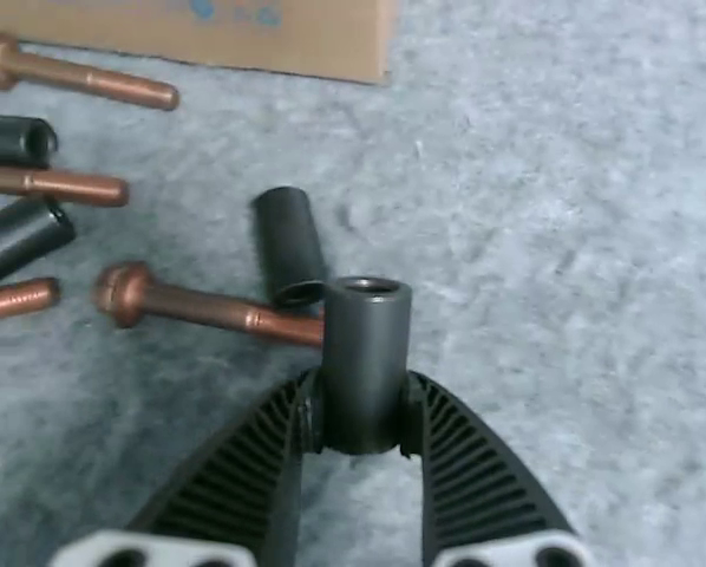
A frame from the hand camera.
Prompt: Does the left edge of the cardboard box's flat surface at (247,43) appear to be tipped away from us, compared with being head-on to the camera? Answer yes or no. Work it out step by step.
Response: Normal (right, down, forward): [-0.18, 0.92, -0.34]
Result: Yes.

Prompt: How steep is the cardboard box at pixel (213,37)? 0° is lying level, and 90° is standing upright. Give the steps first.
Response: Ends: left (0,26); right (393,50)
Axis, right to left (right, down, forward): [-0.97, -0.12, 0.20]
Up: [-0.07, -0.39, -0.92]
Result: 4°.

